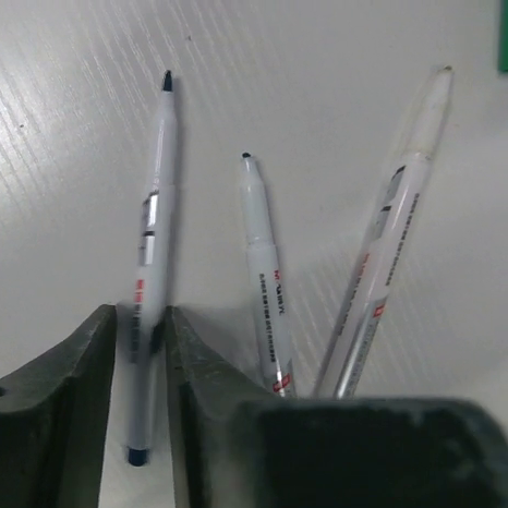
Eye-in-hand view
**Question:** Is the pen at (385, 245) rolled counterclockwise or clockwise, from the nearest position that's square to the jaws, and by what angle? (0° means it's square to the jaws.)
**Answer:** 20 degrees clockwise.

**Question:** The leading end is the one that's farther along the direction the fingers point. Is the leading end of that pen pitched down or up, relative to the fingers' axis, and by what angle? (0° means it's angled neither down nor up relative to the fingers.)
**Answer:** 49 degrees up.

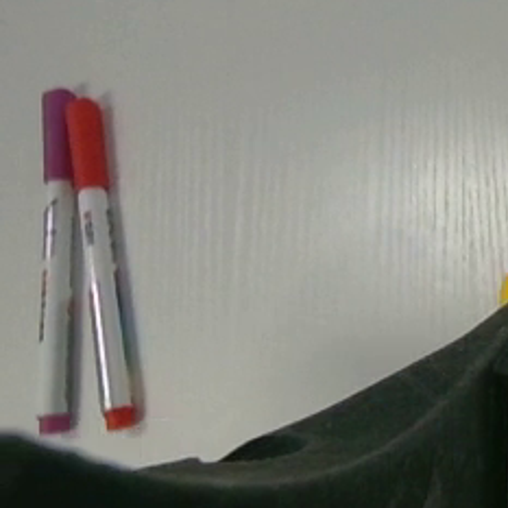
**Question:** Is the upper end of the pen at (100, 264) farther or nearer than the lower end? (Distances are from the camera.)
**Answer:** Farther.

